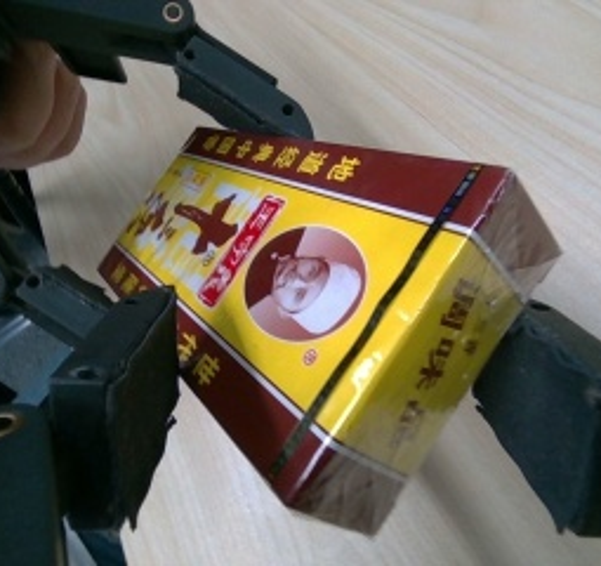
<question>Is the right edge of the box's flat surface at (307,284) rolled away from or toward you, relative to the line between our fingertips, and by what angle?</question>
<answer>Toward me by 42°.</answer>
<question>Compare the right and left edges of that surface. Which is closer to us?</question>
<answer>The right edge.</answer>
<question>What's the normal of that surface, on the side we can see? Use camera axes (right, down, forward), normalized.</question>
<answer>[-0.63, -0.44, -0.64]</answer>
